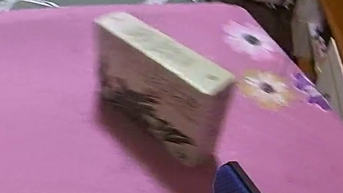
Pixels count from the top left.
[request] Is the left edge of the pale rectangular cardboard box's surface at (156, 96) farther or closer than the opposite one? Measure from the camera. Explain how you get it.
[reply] Normal (right, down, forward): [-0.68, 0.36, -0.64]
Result: farther
